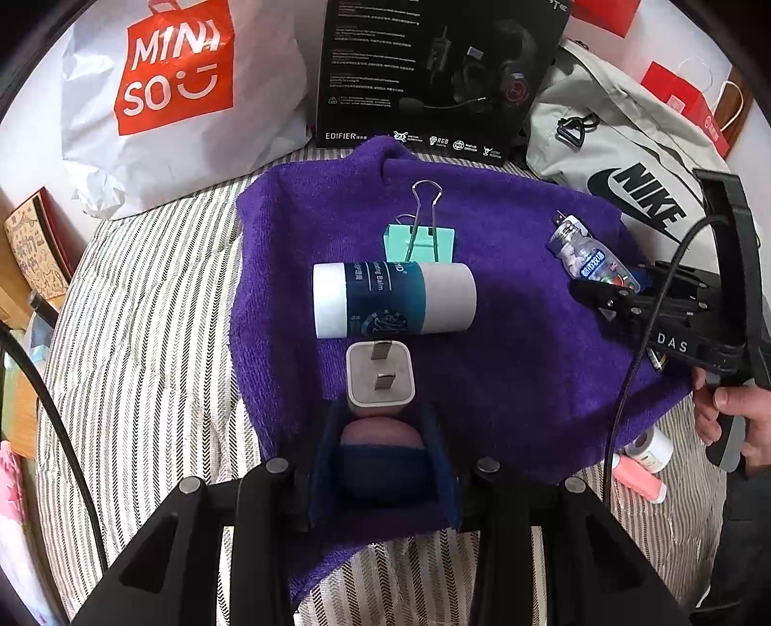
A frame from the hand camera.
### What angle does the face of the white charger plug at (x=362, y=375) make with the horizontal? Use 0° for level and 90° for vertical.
2 deg

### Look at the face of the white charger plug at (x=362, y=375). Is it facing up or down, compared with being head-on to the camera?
up

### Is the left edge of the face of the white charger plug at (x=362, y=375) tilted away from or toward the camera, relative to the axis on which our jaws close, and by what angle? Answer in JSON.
{"direction": "toward", "degrees": 8}

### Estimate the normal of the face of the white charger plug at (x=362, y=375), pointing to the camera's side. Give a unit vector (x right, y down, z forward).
(0.17, -0.50, -0.85)

